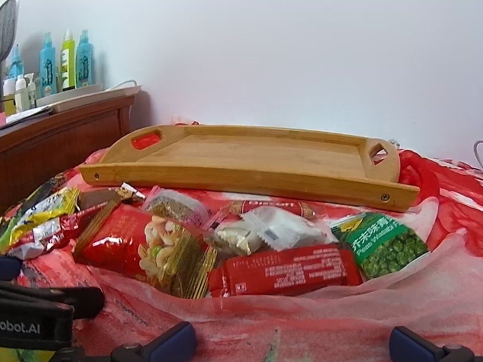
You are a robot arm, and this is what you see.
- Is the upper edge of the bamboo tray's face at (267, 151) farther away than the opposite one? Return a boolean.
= true
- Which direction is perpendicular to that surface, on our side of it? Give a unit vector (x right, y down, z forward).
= x=-0.01, y=-0.95, z=-0.31
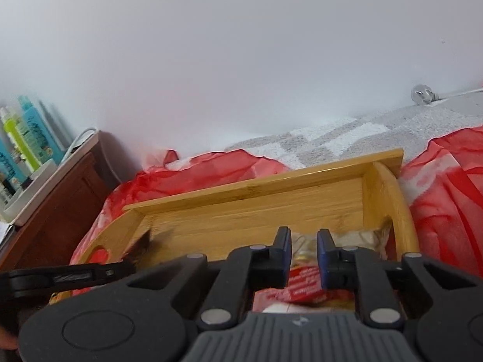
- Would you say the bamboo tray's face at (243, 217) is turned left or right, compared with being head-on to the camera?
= left
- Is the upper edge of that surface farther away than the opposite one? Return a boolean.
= true
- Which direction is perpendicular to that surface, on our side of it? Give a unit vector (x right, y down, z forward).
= x=-0.45, y=-0.73, z=-0.50
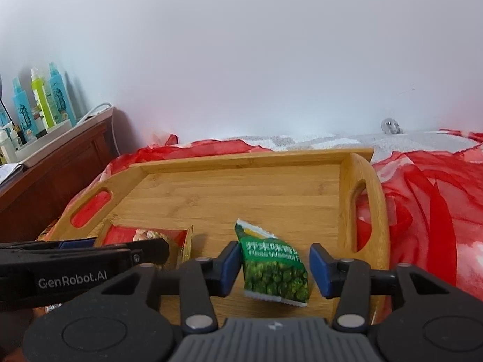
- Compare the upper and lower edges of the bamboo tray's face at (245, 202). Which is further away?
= the upper edge
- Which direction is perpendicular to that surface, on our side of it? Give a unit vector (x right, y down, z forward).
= x=-0.23, y=-0.85, z=-0.48
